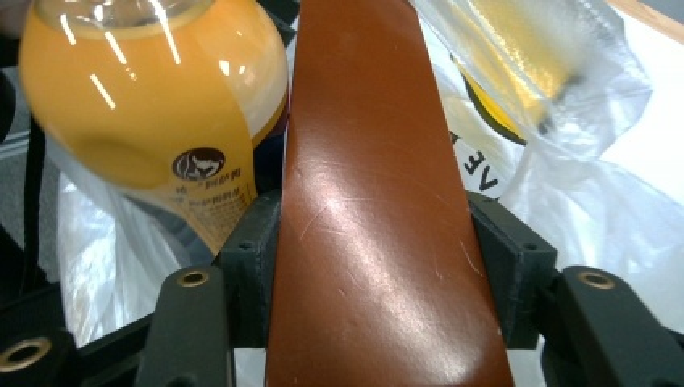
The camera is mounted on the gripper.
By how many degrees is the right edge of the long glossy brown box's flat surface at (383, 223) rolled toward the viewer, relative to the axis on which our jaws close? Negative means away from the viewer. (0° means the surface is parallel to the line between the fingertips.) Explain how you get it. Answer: Normal (right, down, forward): x=0.06, y=-0.53, z=-0.85
Line between the fingertips: x=1.00, y=0.01, z=0.01
Result: -3
